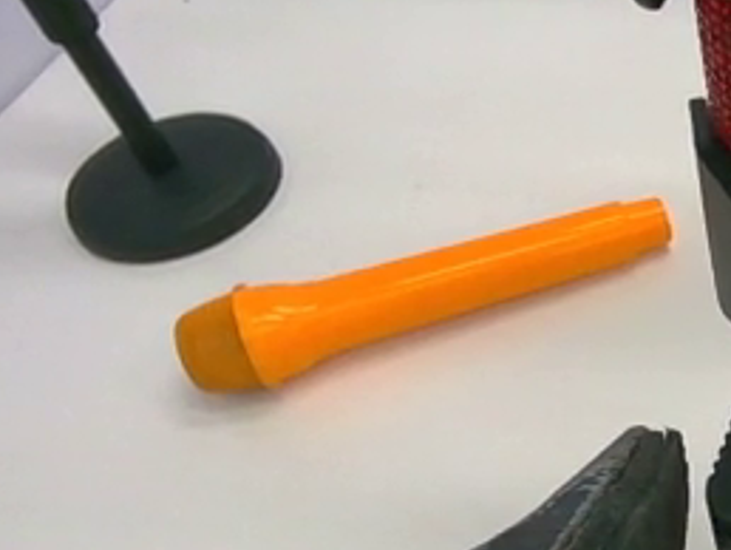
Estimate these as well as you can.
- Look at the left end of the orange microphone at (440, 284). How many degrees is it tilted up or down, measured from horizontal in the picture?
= Down by 16 degrees
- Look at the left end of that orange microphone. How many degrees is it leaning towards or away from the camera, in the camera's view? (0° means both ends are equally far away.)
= 0 degrees
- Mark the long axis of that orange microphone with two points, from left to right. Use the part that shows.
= (180, 360) and (668, 217)
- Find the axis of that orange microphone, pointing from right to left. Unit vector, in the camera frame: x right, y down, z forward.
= [-0.95, 0.30, 0.05]
